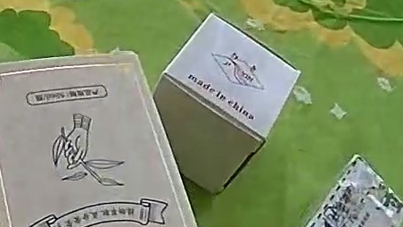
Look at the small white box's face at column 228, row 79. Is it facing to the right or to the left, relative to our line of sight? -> right
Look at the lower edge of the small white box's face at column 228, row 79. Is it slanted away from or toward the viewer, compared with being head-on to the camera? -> toward
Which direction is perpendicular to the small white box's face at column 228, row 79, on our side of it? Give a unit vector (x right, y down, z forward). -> [0.34, -0.54, -0.77]
